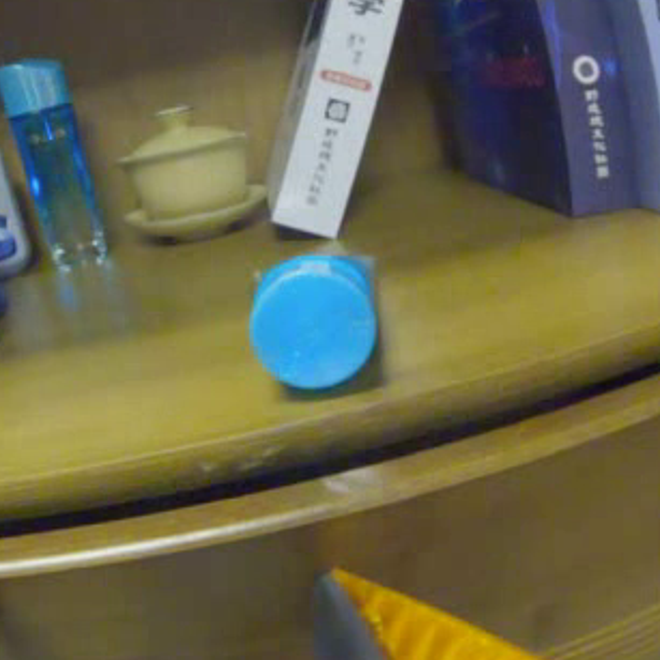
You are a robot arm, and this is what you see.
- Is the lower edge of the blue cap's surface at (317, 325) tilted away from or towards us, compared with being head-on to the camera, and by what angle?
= away from us by 16°
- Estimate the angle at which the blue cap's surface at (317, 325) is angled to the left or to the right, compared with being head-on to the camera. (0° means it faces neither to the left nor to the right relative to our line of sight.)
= to the right by 1°
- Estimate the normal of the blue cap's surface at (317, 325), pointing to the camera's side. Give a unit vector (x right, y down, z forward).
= x=0.04, y=0.28, z=-0.96
